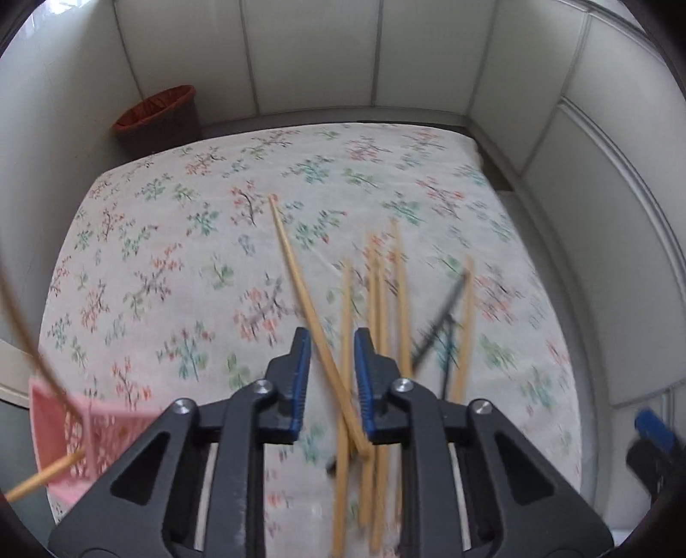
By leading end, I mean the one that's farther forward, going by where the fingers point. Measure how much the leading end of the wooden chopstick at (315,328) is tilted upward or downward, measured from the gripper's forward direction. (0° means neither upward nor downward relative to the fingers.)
44° upward

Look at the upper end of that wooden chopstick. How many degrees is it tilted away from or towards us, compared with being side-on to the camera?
25° away from us

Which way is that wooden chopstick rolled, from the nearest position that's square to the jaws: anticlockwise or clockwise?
anticlockwise

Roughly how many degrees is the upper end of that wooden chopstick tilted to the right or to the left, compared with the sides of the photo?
20° to the left

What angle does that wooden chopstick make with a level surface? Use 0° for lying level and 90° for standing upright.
3°

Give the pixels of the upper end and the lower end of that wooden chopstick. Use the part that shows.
(269,196) and (367,456)

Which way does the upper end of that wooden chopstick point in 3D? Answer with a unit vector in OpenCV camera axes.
[-0.37, -0.82, 0.44]

